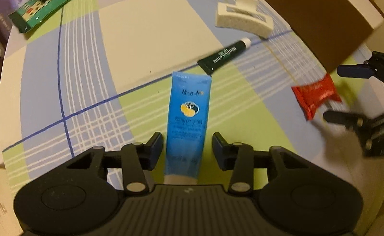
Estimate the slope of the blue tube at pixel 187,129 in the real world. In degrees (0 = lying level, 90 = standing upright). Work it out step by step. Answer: Ends: lower 181,185; upper 192,73
Axis, upper to lower (right, down, forward): [-0.10, 0.97, 0.23]
Up: [0.11, -0.31, -0.94]
Result: 32 degrees
